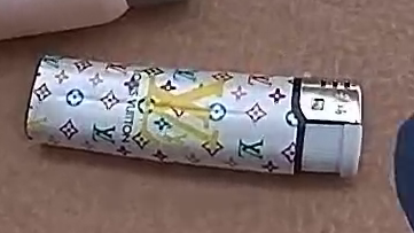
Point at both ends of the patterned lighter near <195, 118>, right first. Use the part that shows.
<362, 129> and <28, 100>
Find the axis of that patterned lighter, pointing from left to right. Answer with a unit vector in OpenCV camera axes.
x=0.98, y=0.09, z=-0.18
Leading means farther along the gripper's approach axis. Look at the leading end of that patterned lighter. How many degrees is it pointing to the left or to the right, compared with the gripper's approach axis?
Left by 75 degrees
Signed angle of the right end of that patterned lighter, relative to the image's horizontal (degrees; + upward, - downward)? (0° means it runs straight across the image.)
-5
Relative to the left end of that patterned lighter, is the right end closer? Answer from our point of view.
Yep
